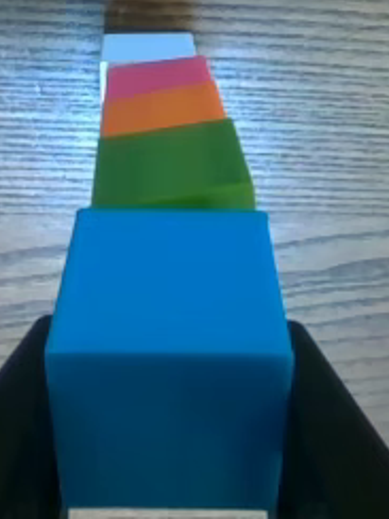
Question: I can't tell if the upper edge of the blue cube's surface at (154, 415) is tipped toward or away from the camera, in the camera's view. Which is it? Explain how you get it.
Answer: Normal (right, down, forward): x=0.02, y=0.50, z=-0.86
Result: Toward the camera

